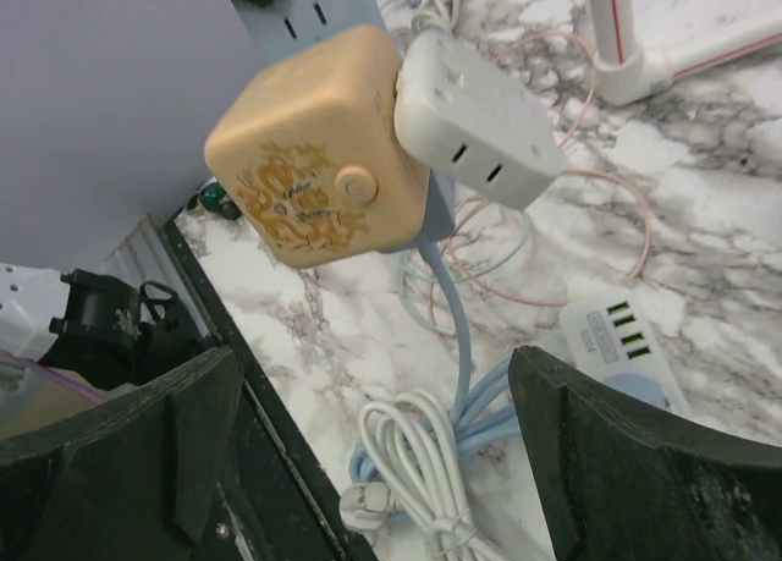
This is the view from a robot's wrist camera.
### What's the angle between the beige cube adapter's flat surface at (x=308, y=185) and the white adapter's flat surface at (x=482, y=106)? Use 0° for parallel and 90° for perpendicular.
88 degrees

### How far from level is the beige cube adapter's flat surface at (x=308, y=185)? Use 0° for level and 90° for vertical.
70 degrees

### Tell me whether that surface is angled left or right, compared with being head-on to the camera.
left

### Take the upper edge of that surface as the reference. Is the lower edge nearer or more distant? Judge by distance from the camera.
more distant

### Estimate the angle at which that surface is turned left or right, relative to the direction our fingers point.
left by 7 degrees

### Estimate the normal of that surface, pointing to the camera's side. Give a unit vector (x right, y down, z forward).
[-0.13, 0.68, -0.72]

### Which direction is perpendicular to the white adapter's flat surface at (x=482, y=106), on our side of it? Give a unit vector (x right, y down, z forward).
[0.45, -0.58, -0.68]

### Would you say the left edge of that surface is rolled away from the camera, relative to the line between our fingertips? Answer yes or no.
no

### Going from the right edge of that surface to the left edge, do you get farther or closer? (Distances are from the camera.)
closer

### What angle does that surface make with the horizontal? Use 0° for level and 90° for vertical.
56 degrees

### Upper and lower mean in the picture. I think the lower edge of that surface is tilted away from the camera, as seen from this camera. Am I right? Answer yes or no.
no

